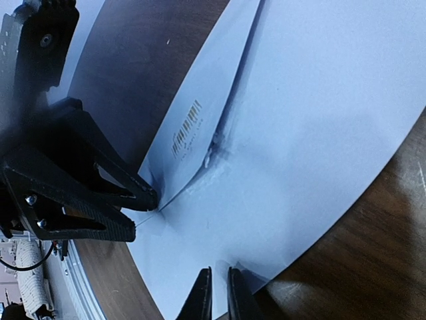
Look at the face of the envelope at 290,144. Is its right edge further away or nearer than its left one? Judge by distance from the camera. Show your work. Normal (right, down, forward): (-0.65, -0.10, -0.75)
Result: Nearer
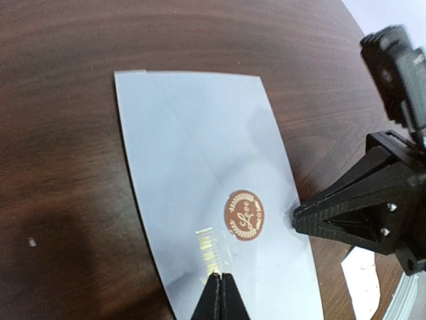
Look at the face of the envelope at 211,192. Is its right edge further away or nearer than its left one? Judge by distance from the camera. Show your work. Normal (right, down, forward): (0.45, -0.26, -0.85)
Result: Further away
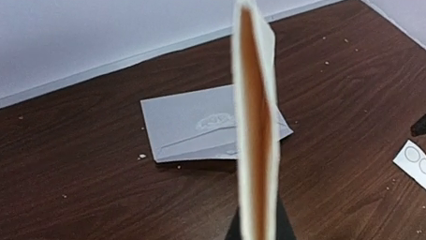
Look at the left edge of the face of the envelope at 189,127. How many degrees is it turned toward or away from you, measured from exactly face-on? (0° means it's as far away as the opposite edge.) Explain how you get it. Normal (right, down, forward): (0.09, -0.58, -0.81)
Result: Toward me by 3°
